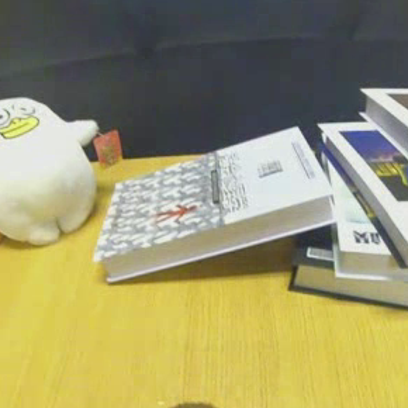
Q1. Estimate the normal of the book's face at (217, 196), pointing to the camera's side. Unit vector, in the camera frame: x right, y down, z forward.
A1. (-0.37, -0.78, -0.50)

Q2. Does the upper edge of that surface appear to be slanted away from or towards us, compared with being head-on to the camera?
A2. Away

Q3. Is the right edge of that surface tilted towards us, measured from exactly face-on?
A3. Yep

